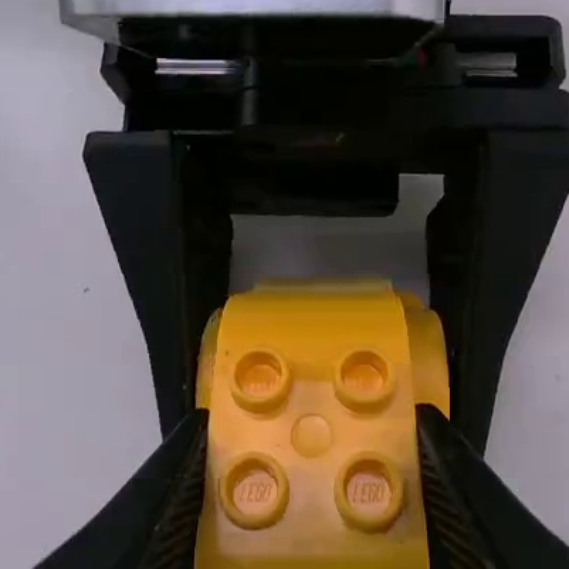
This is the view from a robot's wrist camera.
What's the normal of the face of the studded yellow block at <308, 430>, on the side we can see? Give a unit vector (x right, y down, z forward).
(-0.06, -0.48, -0.87)
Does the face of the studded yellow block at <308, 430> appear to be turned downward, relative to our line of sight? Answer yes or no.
no
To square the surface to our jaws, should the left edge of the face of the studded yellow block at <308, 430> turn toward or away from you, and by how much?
0 degrees
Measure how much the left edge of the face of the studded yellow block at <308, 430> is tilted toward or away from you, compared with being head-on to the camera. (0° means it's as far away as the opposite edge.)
away by 1 degree
